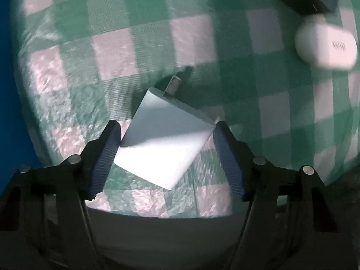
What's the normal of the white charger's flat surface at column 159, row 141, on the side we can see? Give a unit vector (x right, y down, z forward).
(0.02, 0.34, -0.94)
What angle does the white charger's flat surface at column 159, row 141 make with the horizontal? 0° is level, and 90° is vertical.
8 degrees.
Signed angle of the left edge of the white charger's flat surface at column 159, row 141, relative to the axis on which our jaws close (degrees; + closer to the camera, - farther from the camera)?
-3
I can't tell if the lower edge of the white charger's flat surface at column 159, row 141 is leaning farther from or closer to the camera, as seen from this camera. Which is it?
Farther.
